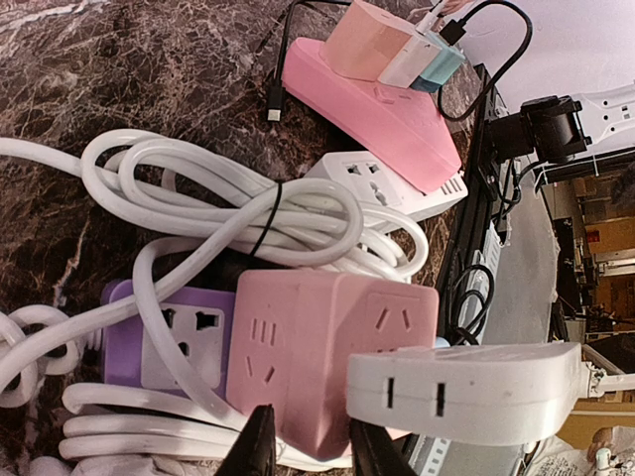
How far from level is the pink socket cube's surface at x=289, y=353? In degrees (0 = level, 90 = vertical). 90 deg
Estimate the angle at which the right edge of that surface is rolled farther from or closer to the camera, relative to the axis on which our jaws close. closer by 49 deg
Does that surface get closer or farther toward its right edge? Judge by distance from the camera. closer
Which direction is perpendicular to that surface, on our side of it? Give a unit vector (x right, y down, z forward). x=-0.75, y=-0.21, z=-0.63
